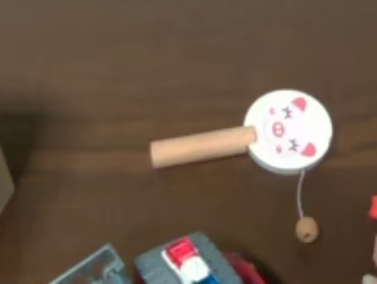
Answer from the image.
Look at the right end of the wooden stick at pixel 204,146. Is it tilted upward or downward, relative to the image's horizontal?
Up.
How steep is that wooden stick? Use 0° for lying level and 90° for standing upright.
1°.
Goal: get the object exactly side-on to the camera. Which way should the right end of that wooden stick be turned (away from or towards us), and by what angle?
Turn it 2° towards us.
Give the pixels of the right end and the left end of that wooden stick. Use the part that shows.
256,138 and 151,155
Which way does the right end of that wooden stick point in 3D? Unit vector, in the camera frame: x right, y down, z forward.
x=0.99, y=-0.15, z=0.02
